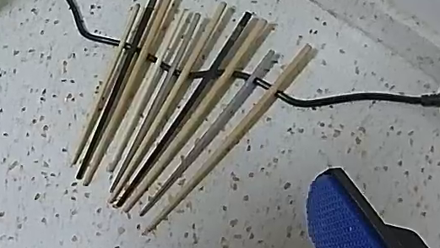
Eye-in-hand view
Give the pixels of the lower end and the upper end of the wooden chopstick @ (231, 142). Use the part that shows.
(145, 232) and (312, 46)
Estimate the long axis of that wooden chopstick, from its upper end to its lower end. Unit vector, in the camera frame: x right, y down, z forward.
(-0.64, 0.70, -0.31)
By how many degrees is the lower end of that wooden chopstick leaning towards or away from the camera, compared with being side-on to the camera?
Towards by 18°.
